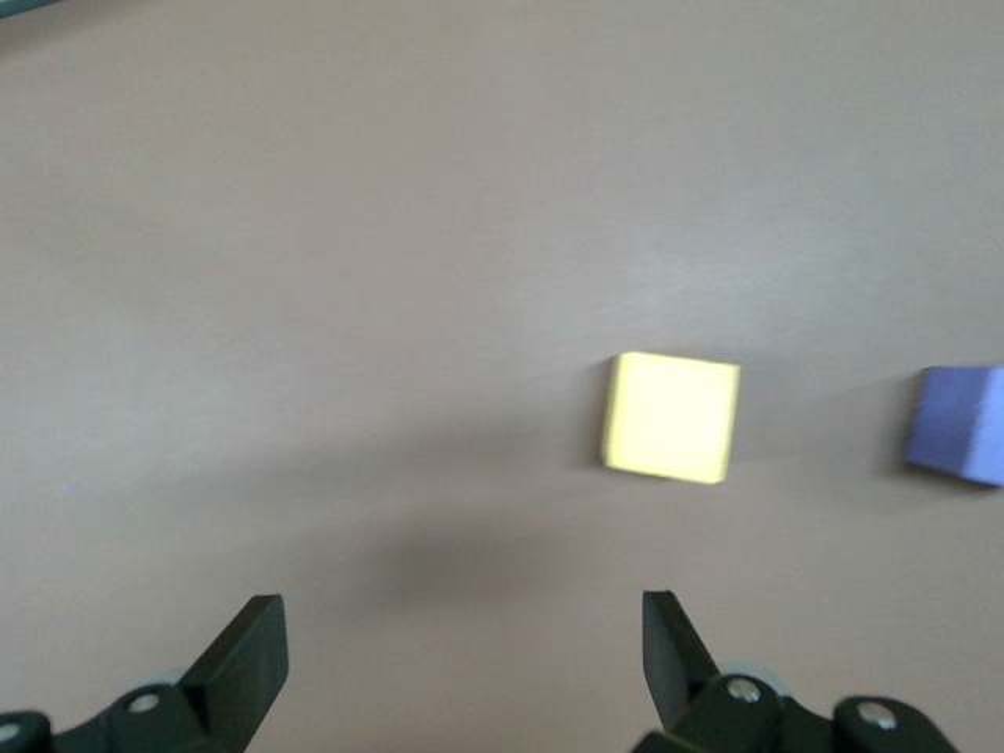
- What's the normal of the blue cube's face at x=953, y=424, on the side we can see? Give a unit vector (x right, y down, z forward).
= x=-0.96, y=-0.22, z=0.17
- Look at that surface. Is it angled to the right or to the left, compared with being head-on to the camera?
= Left.
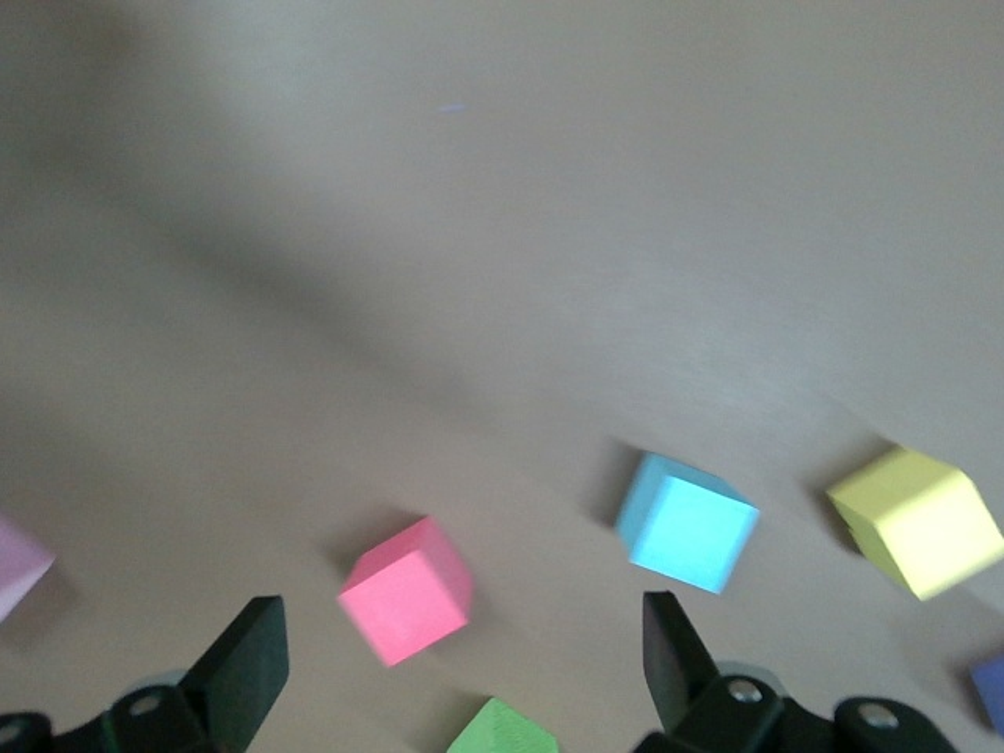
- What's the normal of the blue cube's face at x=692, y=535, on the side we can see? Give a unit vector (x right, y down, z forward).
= x=-0.01, y=0.14, z=-0.99
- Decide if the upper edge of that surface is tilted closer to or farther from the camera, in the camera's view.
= Closer.
